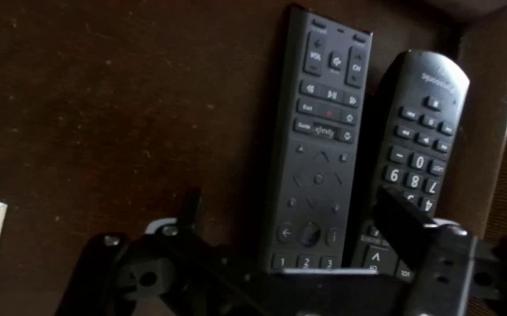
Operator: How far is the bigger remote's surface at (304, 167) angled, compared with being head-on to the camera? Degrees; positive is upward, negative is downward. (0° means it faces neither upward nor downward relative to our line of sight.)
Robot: -2
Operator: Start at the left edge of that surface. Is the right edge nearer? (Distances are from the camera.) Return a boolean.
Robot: False
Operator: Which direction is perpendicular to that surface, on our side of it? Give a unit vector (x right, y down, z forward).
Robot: x=0.38, y=0.00, z=-0.92
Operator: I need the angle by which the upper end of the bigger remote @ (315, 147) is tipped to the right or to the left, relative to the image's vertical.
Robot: Right by 7 deg.
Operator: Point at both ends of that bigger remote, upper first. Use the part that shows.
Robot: (334, 7) and (298, 278)
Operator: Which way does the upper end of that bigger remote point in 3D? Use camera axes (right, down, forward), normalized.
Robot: x=0.14, y=-0.99, z=0.05
